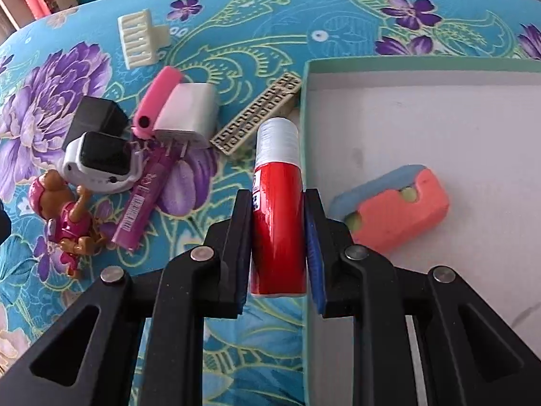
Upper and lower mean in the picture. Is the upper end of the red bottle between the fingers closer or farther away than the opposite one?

farther away

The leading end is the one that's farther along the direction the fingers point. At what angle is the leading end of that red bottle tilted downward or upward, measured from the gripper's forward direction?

upward by 36°

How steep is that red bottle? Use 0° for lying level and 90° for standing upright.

6°

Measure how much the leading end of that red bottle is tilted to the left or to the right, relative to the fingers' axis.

0°

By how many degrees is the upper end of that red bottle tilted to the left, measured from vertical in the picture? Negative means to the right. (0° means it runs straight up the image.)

0

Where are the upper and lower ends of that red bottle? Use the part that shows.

[277, 117] and [279, 296]

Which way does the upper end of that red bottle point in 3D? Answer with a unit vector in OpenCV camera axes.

(0.01, -0.91, 0.41)

